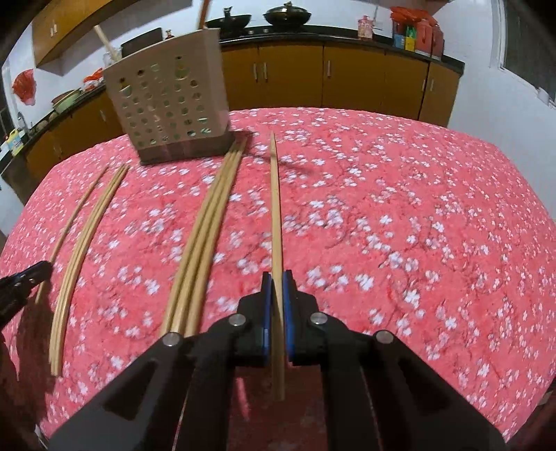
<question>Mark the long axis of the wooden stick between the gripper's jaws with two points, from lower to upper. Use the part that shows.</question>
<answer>column 280, row 400 and column 273, row 131</answer>
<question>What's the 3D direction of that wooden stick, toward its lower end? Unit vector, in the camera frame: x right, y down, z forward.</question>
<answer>(0.02, 0.76, -0.65)</answer>
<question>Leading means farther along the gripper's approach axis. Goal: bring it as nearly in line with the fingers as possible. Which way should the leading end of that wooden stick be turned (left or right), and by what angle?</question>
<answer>turn it right by 2°</answer>
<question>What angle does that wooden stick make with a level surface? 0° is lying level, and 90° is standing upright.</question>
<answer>2°</answer>
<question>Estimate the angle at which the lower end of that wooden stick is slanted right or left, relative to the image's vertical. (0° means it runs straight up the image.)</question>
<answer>right by 1°</answer>
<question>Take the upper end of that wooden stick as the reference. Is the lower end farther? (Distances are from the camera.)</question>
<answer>nope</answer>
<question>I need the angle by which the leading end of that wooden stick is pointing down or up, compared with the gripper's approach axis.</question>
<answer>up by 35°</answer>
